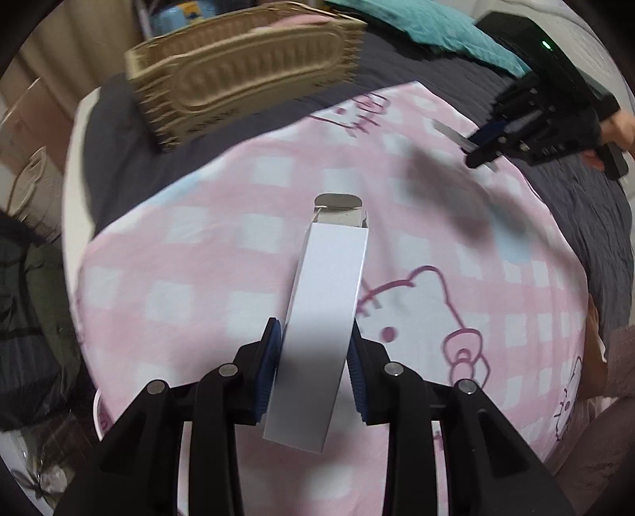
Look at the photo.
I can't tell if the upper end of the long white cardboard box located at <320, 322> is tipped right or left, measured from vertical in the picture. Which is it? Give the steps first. Ends: upper <346, 194>; lower <290, 447>
Result: Right
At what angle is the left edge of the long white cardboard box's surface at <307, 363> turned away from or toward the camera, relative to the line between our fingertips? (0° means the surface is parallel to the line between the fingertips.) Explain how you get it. Normal (right, down, forward): [-0.06, -0.34, -0.94]
Line between the fingertips: [1.00, 0.01, 0.03]
Result: Away by 5°
